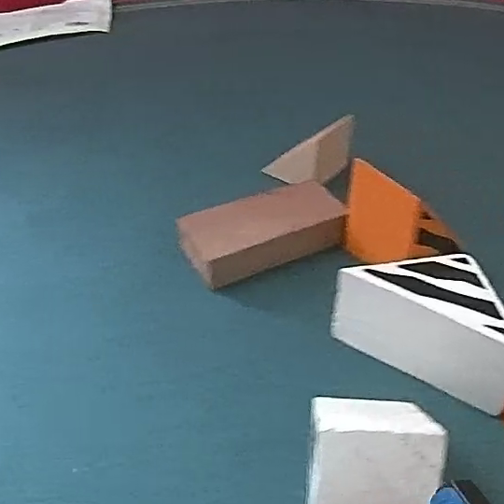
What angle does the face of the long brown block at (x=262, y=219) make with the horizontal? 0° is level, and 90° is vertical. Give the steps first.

Normal (right, down, forward): [-0.01, -0.75, -0.66]
Up: [-0.01, -0.77, -0.63]
Result: 2°

